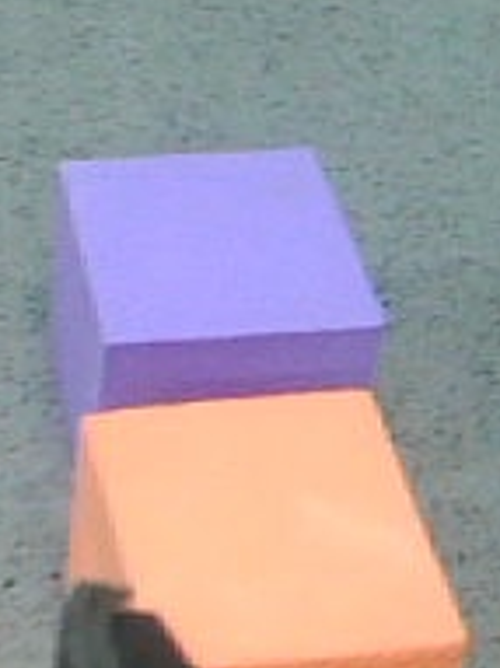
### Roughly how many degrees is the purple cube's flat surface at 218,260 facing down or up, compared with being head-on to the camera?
Up by 48°

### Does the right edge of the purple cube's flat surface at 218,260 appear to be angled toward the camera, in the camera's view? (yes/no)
No

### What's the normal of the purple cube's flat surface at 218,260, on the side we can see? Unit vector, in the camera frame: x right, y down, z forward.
[0.11, -0.71, -0.70]

